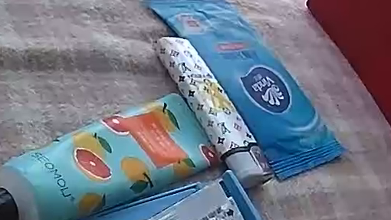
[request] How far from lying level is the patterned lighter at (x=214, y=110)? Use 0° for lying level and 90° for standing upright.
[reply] 0°
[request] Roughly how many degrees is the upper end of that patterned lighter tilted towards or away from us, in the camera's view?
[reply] 27° away
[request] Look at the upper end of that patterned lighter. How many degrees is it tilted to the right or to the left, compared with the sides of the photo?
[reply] 32° left
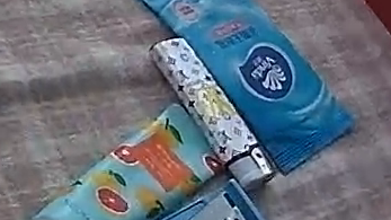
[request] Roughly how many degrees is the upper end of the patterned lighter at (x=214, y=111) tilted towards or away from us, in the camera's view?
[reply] 19° away
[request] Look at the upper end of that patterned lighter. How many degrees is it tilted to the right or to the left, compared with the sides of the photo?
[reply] 34° left
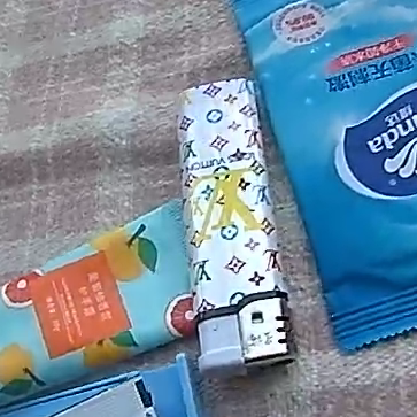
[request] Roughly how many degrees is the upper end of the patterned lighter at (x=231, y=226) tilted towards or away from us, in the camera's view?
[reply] 28° away
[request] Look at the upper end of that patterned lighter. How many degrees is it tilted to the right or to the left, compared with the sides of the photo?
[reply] 6° left
